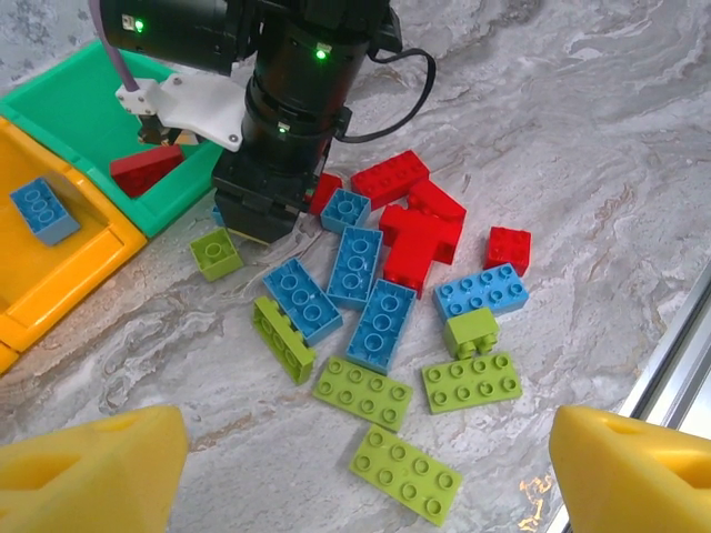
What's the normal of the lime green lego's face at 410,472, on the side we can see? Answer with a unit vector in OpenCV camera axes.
x=-0.07, y=-0.50, z=-0.86

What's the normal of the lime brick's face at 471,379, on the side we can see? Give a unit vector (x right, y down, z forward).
x=-0.09, y=-0.49, z=-0.87

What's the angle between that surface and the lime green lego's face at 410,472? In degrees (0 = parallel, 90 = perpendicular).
1°

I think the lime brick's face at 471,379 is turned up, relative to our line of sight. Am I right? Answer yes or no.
yes

